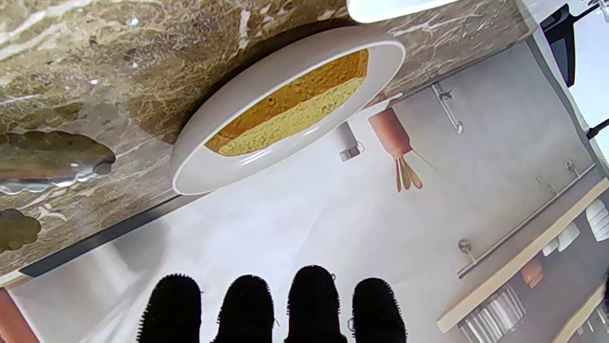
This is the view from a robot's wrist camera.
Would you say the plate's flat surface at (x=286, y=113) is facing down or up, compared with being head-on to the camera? Down
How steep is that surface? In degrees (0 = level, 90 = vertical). 1°
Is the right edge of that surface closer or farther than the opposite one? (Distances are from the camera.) Farther
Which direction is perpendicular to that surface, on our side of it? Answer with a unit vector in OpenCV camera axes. x=0.49, y=0.87, z=-0.12
